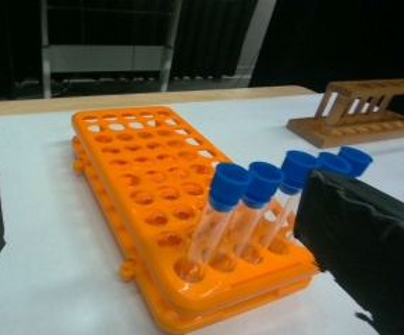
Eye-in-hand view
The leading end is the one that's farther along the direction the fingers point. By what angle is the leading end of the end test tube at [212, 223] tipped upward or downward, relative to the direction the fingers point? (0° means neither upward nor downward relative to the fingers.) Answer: 65 degrees down.
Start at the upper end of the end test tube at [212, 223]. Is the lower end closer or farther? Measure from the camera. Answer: Farther.
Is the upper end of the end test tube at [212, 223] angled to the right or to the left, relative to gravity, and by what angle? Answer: 2 degrees right.
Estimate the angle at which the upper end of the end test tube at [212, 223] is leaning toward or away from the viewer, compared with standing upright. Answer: 7 degrees toward.
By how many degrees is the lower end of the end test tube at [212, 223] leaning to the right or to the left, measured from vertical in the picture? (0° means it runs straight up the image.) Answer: 24 degrees left.
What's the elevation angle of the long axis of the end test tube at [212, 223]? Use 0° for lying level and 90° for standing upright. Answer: 82 degrees.
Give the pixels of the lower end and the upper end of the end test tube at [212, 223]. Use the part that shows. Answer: [187, 281] and [238, 165]
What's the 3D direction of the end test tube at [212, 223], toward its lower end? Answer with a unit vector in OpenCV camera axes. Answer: [-0.24, 0.74, 0.63]
